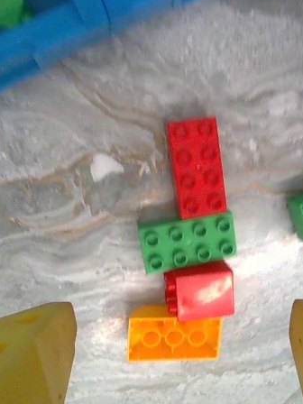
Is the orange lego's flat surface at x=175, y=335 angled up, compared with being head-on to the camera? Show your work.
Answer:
Normal (right, down, forward): x=0.05, y=0.14, z=-0.99
Result: Nope
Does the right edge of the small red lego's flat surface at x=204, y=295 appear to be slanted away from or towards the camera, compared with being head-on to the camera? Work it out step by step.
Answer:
Normal (right, down, forward): x=0.08, y=0.18, z=-0.98
Result: Away
